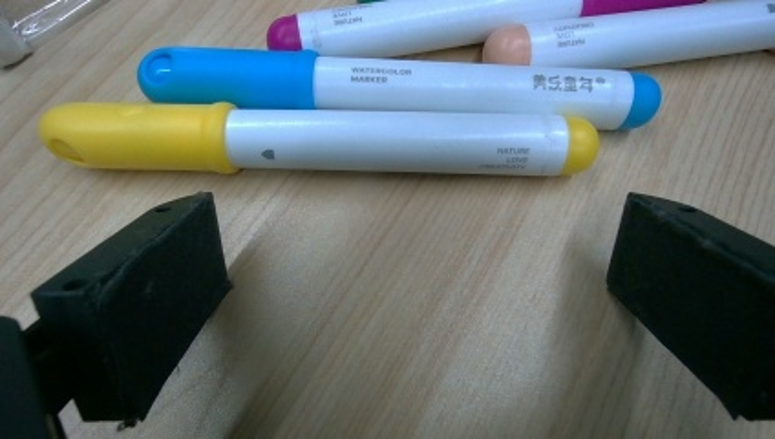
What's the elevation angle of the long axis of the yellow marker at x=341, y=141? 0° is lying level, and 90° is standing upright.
1 degree
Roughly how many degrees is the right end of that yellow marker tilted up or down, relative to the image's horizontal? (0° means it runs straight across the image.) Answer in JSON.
{"direction": "down", "degrees": 1}
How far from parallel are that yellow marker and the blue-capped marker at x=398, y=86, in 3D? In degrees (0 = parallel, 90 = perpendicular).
1 degree
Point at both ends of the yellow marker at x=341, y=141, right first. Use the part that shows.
x=598, y=149 and x=40, y=134
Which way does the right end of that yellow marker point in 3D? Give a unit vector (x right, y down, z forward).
(1.00, 0.02, 0.02)
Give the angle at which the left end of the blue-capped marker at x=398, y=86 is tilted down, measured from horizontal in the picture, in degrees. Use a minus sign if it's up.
-3
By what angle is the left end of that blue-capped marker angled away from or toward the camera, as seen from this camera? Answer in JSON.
{"direction": "toward", "degrees": 2}
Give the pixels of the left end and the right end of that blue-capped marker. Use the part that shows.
x=138, y=75 and x=661, y=98
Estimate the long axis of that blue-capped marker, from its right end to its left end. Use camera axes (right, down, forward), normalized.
(-1.00, -0.04, -0.01)
